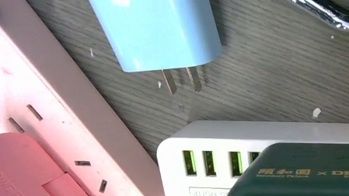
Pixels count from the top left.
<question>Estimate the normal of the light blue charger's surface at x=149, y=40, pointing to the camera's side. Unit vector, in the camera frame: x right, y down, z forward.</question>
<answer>x=-0.40, y=0.41, z=-0.82</answer>
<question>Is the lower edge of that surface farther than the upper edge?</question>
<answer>Yep</answer>
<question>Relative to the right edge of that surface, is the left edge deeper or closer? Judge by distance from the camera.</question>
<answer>Deeper</answer>
